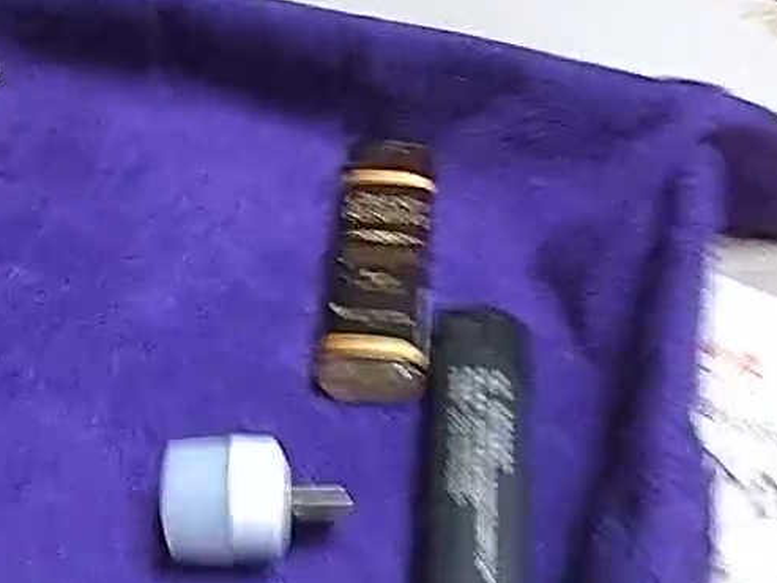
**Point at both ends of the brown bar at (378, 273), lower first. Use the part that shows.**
(365, 407) and (390, 139)

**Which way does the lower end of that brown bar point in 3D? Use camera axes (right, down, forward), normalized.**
[-0.06, 0.75, -0.66]

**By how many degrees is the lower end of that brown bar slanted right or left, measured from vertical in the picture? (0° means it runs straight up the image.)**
left by 5°

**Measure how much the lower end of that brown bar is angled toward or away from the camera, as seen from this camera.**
toward by 43°

